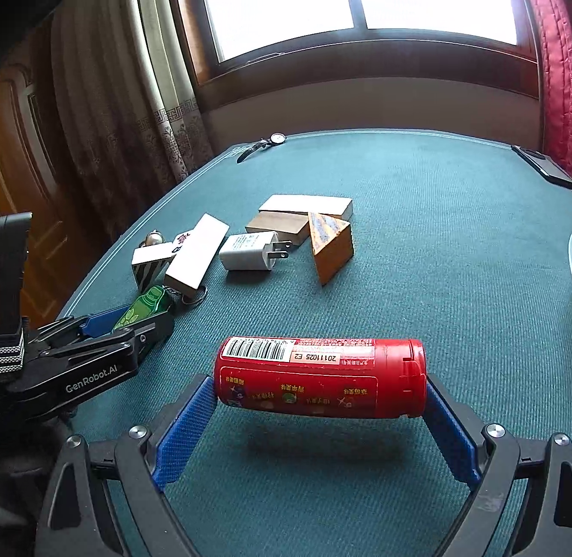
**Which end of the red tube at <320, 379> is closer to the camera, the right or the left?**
the right end

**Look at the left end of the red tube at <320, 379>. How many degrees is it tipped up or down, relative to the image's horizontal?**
4 degrees up

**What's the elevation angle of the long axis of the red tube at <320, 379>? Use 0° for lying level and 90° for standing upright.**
3 degrees

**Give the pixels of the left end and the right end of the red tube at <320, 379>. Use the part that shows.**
<214, 367> and <427, 382>

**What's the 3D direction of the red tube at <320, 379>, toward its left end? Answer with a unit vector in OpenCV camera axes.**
(-0.95, 0.00, 0.30)

